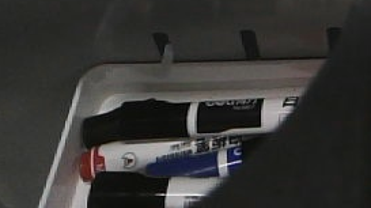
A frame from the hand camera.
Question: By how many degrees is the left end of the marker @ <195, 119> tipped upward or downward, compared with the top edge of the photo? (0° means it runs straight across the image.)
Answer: 3 degrees downward

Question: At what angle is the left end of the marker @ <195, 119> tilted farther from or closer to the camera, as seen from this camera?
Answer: 18 degrees farther from the camera

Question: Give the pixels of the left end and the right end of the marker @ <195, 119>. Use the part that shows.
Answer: <82, 125> and <298, 114>

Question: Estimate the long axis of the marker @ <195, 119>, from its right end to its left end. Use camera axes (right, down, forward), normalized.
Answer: [-0.95, 0.00, 0.32]

